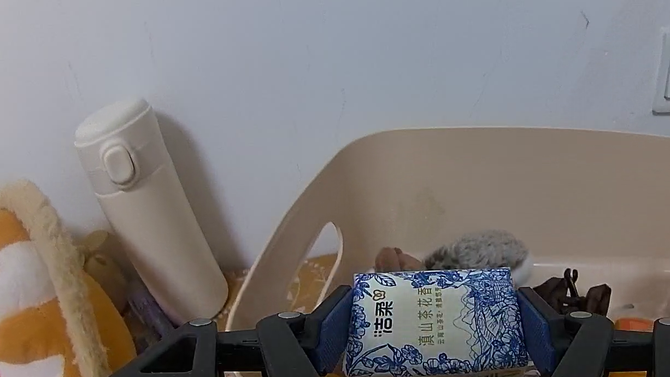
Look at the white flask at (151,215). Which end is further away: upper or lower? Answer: The lower end.
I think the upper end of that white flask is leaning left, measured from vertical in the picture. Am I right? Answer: Yes.
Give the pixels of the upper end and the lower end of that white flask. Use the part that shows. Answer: (110,104) and (206,320)
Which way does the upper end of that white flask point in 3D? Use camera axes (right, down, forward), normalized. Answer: x=-0.17, y=-0.84, z=-0.51
